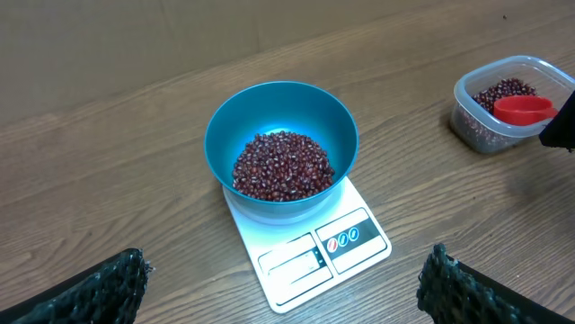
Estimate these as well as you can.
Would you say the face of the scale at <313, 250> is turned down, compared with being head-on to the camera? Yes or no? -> No
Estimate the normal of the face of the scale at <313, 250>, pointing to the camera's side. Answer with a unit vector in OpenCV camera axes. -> [0.02, -0.47, -0.88]
